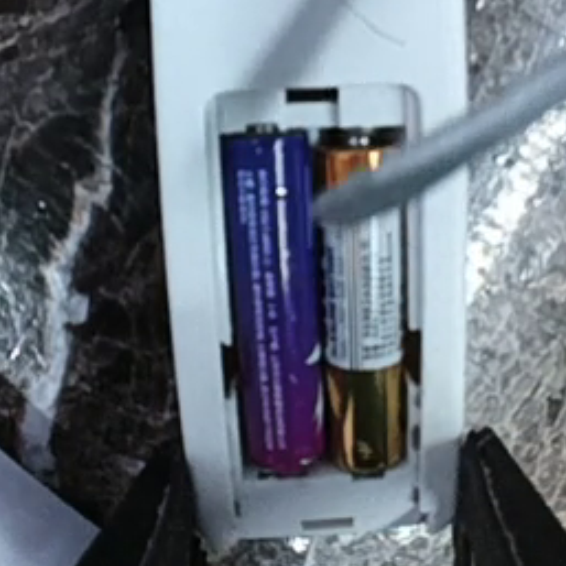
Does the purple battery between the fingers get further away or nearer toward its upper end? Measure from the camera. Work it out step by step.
Ends: upper [265, 128]; lower [288, 475]
Axis, lower to upper (right, down, forward): x=-0.06, y=-0.94, z=-0.34
Result: nearer
